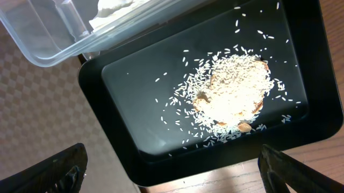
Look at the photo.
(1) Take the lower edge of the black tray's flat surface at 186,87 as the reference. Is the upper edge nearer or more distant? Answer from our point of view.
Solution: Nearer
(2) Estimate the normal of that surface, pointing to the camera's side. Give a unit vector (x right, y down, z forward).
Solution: x=-0.11, y=0.26, z=-0.96
